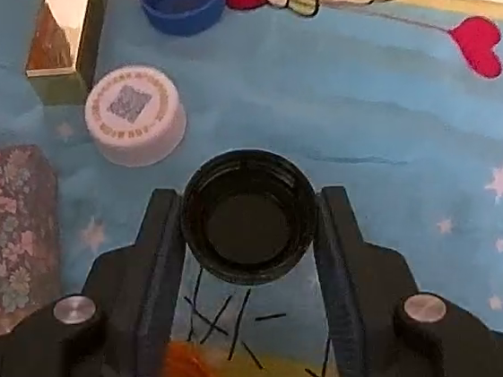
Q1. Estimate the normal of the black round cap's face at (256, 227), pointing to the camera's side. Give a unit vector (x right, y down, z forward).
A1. (-0.21, -0.05, -0.98)

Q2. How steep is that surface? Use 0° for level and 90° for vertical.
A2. 23 degrees.

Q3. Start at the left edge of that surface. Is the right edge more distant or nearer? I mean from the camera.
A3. Nearer.

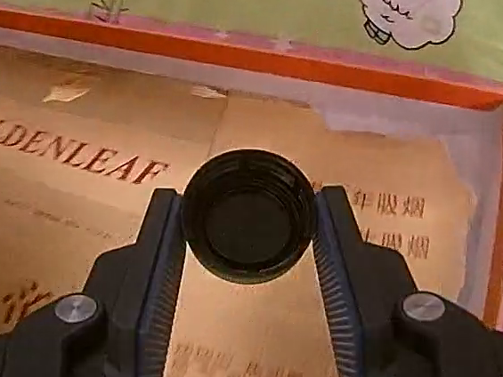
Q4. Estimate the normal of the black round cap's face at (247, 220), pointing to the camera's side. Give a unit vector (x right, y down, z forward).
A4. (-0.13, 0.04, -0.99)

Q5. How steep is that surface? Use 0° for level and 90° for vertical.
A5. 23 degrees.

